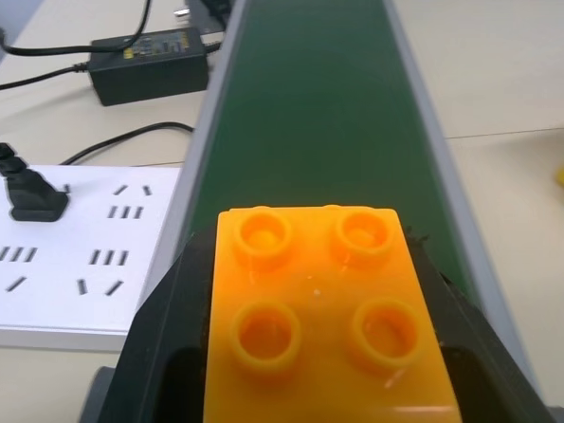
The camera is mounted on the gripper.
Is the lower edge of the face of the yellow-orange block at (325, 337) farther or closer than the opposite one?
closer
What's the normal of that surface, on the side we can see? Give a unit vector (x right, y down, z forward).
(0.05, -0.60, -0.80)
